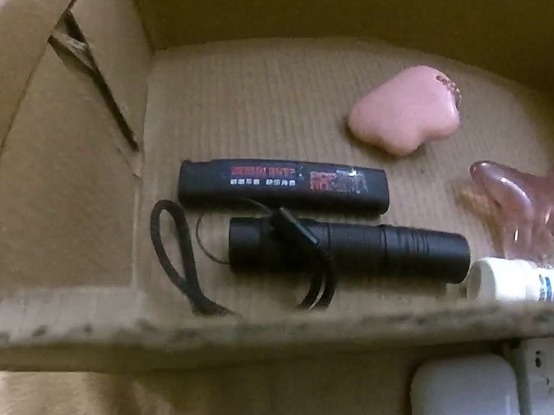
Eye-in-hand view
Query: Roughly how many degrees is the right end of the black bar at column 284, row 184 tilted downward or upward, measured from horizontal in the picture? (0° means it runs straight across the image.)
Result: 4° downward
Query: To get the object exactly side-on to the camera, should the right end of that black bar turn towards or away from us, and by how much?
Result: turn it 4° towards us
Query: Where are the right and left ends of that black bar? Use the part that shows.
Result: column 390, row 197 and column 177, row 181
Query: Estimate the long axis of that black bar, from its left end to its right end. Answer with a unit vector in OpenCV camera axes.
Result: x=1.00, y=0.07, z=0.05
